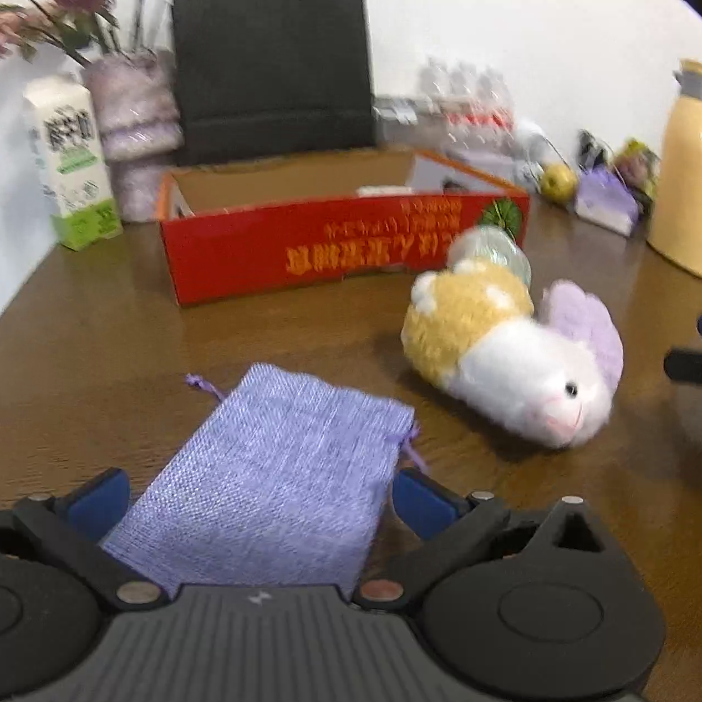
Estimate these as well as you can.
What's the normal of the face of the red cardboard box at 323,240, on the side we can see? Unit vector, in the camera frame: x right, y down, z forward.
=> [0.34, 0.60, -0.73]
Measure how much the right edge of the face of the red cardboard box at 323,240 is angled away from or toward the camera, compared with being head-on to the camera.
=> Away from the camera by 19°.
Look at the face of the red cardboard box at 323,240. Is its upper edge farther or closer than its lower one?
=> Closer.
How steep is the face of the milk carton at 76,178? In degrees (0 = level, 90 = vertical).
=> 89°.
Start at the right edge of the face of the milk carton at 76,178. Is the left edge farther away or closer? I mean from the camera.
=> Closer.
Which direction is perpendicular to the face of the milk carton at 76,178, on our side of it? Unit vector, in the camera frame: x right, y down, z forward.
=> [0.80, 0.36, -0.48]
